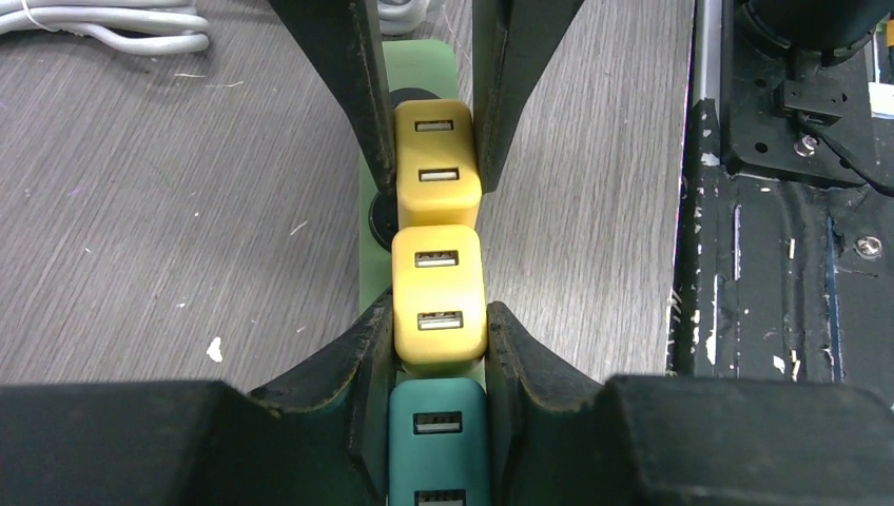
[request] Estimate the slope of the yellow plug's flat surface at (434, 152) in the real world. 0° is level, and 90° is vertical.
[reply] 1°
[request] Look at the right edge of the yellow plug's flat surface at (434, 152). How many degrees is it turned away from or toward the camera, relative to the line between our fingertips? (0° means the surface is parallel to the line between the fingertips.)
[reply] 1° away
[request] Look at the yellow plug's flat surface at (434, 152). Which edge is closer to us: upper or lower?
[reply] lower
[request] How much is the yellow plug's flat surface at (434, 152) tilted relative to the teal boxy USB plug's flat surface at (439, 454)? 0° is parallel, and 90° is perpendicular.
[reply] 3°
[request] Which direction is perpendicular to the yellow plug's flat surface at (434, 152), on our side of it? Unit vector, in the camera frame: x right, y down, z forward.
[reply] (0.01, -0.36, -0.93)
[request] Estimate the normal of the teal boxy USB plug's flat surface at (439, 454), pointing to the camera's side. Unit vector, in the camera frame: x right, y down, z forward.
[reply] (0.01, -0.41, -0.91)
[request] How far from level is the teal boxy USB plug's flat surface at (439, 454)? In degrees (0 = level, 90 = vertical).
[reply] 4°
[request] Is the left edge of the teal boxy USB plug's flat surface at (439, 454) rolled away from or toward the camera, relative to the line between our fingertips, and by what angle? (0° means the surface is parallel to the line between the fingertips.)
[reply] 1° toward
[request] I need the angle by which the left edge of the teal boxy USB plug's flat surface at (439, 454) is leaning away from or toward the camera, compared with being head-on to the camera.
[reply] 0°
